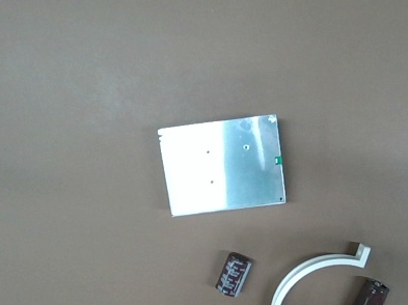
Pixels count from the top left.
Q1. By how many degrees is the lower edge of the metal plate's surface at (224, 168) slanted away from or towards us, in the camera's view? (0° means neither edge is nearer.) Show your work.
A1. Normal (right, down, forward): x=-0.11, y=0.08, z=-0.99
Result: away by 7°

